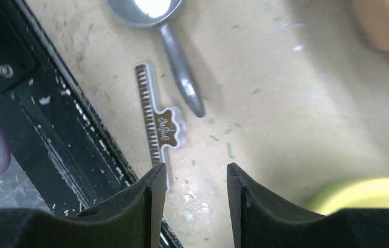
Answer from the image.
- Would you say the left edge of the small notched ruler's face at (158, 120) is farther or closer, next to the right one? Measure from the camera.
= Farther
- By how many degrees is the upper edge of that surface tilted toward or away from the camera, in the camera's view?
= Toward by 7 deg
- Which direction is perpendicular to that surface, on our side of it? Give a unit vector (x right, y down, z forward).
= x=-0.46, y=0.12, z=-0.88
